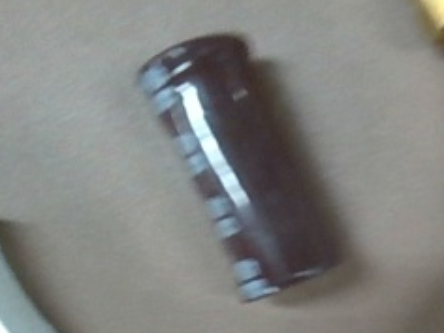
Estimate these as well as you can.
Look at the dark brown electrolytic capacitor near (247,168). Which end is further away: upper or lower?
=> Upper.
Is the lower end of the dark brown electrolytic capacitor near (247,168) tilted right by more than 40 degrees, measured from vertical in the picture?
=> No.
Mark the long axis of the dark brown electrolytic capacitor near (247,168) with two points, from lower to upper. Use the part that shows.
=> (299,282) and (187,41)
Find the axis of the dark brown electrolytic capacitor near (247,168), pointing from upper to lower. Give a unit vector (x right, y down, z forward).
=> (0.39, 0.90, -0.21)
